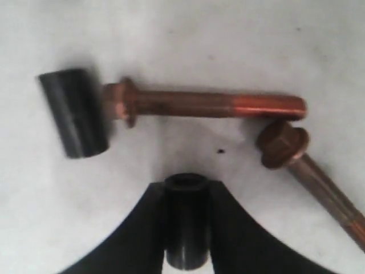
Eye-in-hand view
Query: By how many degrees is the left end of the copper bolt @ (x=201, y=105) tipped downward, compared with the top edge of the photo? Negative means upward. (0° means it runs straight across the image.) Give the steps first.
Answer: Ends: left (x=103, y=102); right (x=306, y=107)
Result: -2
